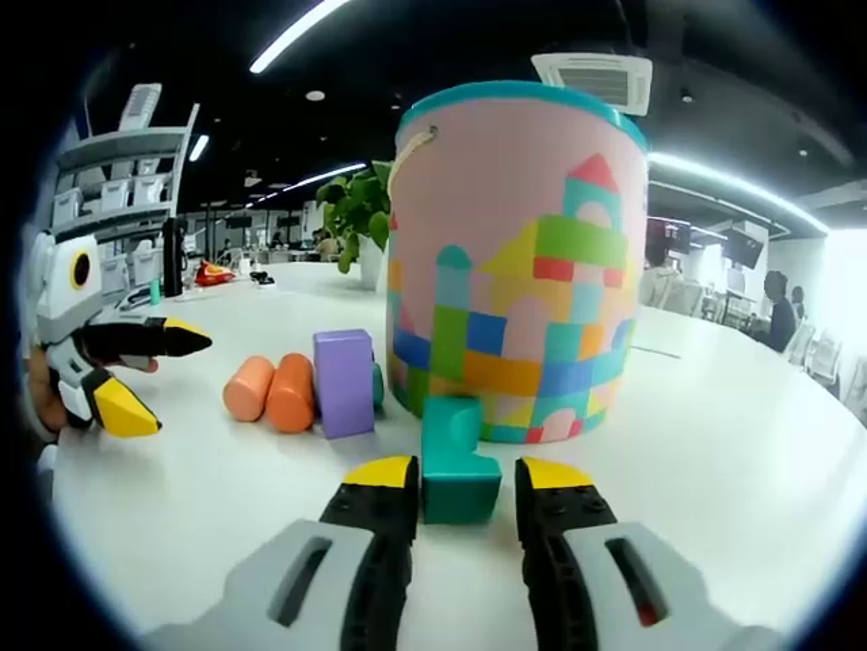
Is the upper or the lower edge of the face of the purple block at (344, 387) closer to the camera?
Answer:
upper
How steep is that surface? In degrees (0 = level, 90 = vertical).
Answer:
88 deg
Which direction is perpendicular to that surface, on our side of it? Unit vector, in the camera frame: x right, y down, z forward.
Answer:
x=0.38, y=0.25, z=-0.89
